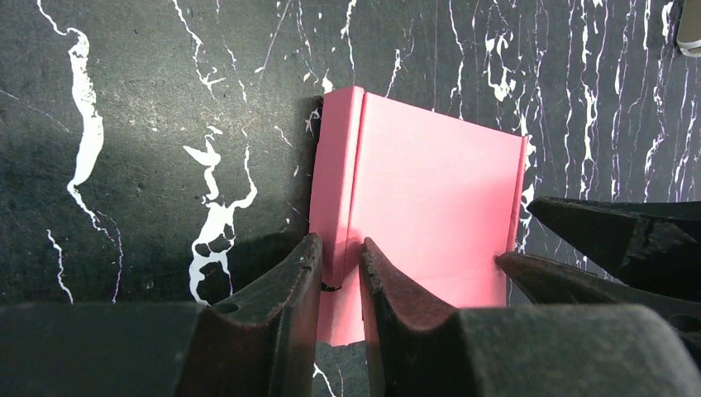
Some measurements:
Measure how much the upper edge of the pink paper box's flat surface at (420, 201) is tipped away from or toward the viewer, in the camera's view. 9° toward the viewer.
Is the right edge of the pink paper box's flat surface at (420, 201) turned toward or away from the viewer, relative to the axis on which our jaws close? Away from the viewer.
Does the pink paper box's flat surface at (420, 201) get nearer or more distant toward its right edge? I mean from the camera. More distant.
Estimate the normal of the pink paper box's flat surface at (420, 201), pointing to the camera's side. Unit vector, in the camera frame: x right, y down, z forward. x=0.57, y=0.11, z=-0.81
